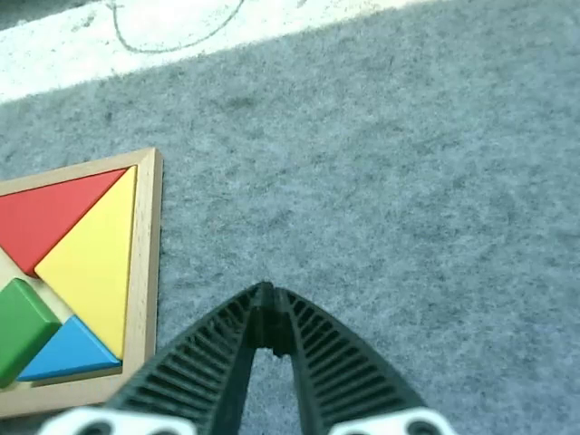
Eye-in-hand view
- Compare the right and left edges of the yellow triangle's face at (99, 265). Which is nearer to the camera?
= Right
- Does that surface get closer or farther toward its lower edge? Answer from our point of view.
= Closer
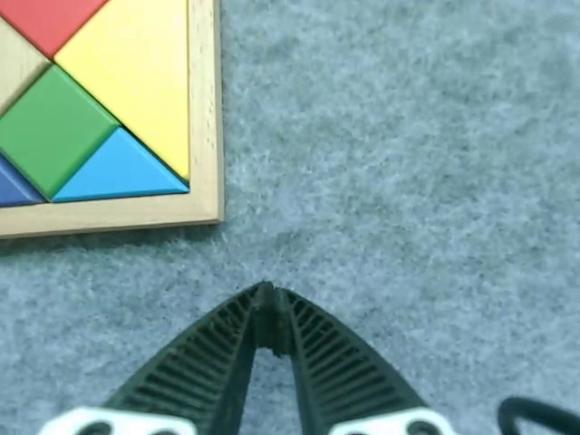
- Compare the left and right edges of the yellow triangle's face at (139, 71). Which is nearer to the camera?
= Right
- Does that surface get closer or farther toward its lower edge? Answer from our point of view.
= Closer
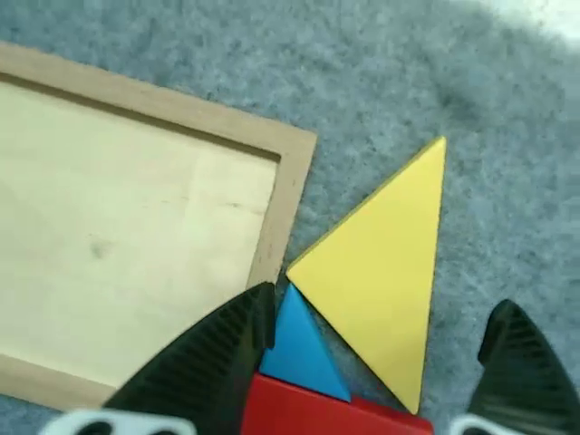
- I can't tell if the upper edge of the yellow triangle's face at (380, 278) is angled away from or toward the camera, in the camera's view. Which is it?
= Toward
